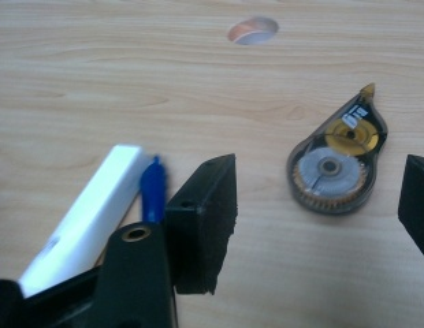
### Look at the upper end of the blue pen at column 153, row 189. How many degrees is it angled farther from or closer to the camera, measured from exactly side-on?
farther from the camera by 31 deg

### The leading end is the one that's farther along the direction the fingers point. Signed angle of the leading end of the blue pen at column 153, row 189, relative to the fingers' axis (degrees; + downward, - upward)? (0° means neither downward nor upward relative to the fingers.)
-38

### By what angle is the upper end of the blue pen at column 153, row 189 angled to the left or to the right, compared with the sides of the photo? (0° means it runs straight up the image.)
to the right by 3 deg

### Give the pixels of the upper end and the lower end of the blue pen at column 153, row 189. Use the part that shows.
column 154, row 156 and column 151, row 222

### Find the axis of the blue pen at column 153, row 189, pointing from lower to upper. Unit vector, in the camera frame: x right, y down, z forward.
(-0.07, -0.81, 0.58)

